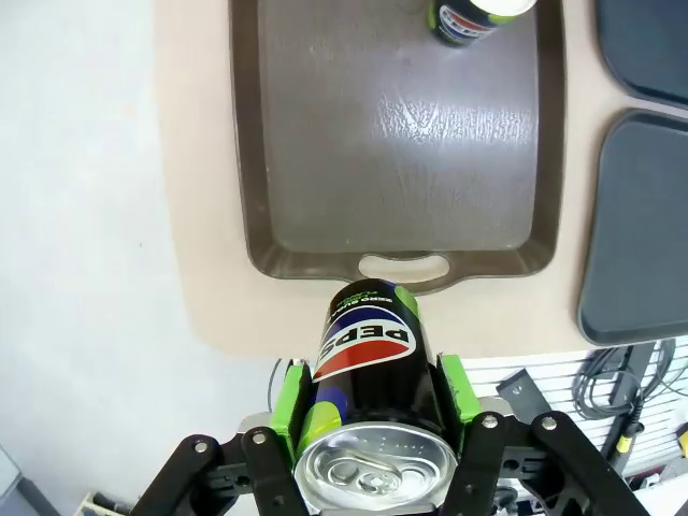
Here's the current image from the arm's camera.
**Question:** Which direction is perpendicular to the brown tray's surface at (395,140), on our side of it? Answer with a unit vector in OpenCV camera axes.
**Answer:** [-0.07, 0.36, -0.93]

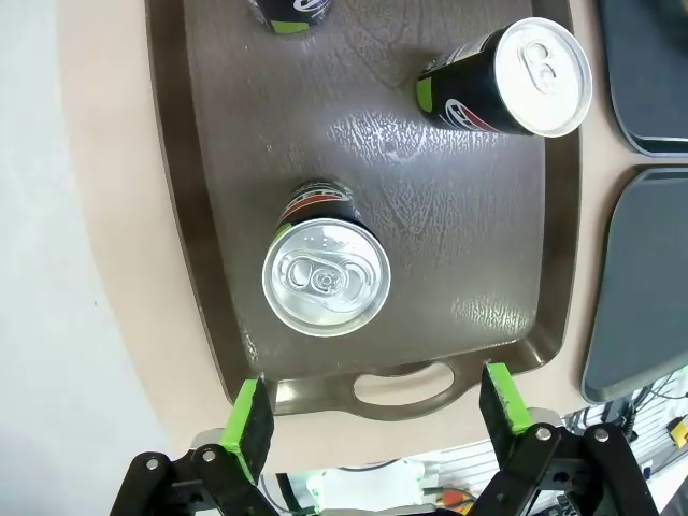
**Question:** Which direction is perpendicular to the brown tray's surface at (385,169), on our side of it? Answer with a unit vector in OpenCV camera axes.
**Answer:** [0.08, 0.34, -0.94]

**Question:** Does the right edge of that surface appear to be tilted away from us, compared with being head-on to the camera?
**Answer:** Yes

